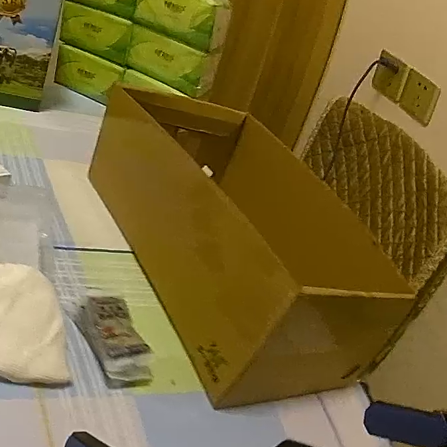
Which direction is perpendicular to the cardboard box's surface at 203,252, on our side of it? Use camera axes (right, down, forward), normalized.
[-0.76, -0.03, -0.65]
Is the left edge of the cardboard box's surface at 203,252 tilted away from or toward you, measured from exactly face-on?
Away
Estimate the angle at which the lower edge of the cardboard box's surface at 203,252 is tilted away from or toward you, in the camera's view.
1 degree toward
